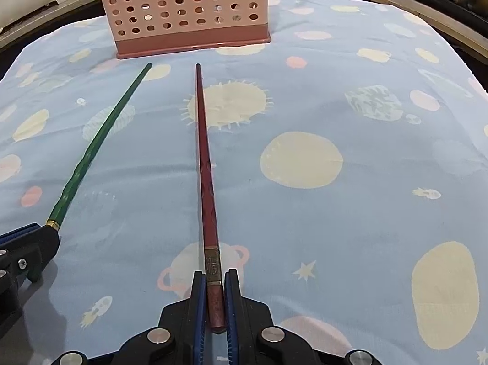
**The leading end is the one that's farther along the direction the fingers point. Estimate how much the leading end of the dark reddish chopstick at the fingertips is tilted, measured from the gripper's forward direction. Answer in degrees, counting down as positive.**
-38

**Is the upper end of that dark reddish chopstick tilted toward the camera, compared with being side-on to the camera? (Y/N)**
N

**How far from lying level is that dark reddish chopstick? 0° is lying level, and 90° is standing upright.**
1 degree

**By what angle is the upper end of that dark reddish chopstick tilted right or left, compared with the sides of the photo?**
5 degrees left

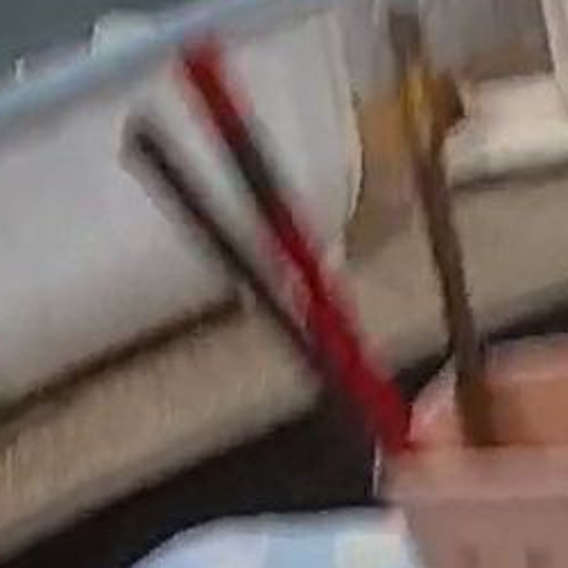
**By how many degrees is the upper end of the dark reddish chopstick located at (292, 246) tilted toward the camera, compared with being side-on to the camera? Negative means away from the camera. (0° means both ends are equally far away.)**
10

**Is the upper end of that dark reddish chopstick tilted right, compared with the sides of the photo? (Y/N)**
N

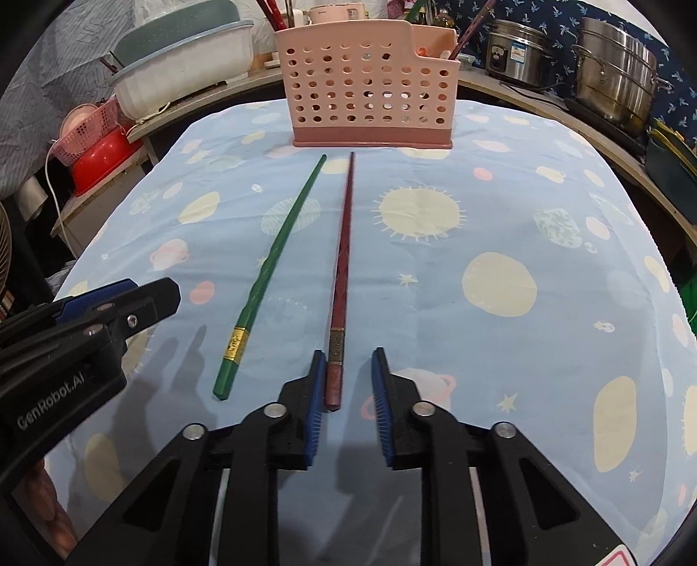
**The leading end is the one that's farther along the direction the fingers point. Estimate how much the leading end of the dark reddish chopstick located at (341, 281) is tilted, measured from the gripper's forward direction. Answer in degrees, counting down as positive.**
-39

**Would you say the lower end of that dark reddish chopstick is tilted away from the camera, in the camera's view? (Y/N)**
N

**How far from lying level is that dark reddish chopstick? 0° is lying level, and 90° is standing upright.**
1 degree

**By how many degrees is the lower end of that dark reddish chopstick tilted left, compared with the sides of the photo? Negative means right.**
5

